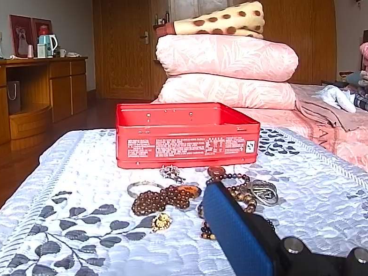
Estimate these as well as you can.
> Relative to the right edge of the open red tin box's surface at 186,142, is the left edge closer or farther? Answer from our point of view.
Closer.
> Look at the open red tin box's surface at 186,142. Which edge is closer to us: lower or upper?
Upper.
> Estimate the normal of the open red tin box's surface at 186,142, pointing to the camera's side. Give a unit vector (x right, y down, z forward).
(0.22, 0.27, -0.94)
